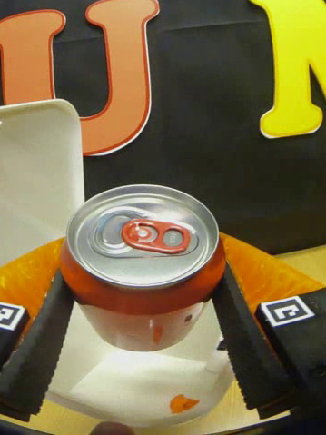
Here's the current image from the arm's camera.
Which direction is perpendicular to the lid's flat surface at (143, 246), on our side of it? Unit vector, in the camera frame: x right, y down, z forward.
(0.07, -0.47, -0.88)
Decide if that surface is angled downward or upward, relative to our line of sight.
up
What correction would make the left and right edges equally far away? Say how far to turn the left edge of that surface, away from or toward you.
turn it away from me by 1 degree
